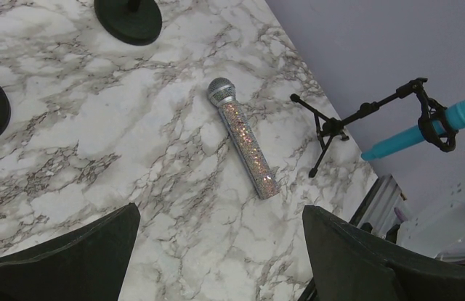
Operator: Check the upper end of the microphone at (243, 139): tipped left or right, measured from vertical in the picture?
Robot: left
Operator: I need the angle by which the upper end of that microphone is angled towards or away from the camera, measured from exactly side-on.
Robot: 4° away from the camera
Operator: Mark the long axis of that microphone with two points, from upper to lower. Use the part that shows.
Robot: (215, 78) and (271, 196)
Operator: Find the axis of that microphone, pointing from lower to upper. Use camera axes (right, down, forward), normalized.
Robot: [-0.43, -0.90, 0.05]
